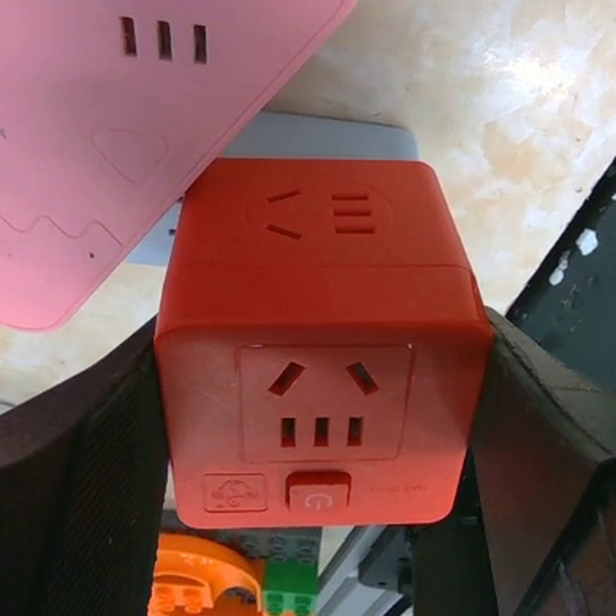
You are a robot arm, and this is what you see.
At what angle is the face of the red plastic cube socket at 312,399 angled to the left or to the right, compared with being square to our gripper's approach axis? To the right by 4°.
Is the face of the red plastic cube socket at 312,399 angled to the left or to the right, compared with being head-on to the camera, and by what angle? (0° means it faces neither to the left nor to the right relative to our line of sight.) To the right by 4°.
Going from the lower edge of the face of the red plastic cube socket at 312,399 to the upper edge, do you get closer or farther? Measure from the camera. Closer.
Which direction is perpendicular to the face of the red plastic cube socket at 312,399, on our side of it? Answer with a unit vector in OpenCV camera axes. (0.04, 0.56, -0.83)
